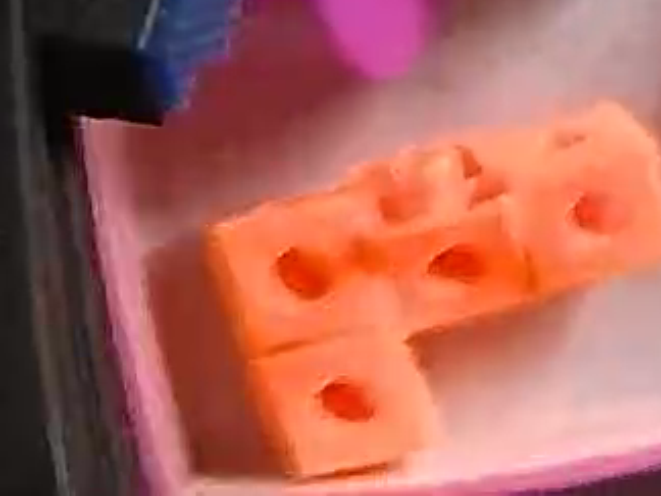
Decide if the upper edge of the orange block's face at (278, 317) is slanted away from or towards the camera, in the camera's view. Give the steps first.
Normal (right, down, forward): [-0.05, 0.13, -0.99]
Result: Towards
